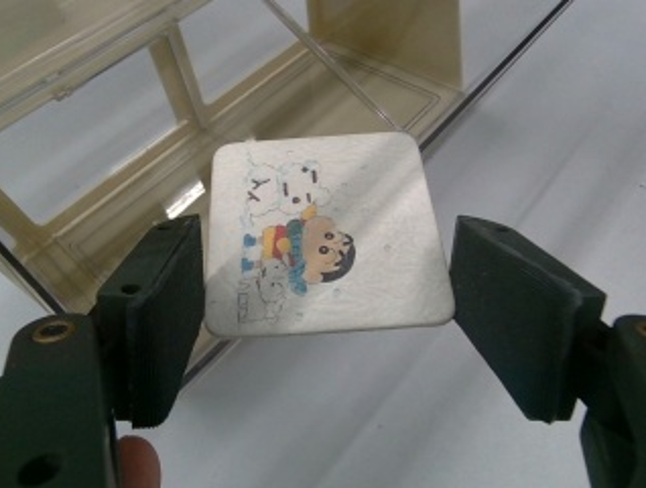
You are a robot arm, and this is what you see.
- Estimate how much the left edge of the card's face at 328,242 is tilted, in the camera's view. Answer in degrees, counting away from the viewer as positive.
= -3
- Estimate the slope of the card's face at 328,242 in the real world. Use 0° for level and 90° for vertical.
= 9 deg
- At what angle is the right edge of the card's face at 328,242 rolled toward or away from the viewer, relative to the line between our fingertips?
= 1 deg toward
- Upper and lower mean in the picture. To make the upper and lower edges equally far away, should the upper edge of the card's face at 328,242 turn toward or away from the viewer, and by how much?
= turn it 28 deg toward the viewer
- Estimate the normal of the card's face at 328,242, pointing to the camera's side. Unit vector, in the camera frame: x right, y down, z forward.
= (0.04, -0.46, -0.89)
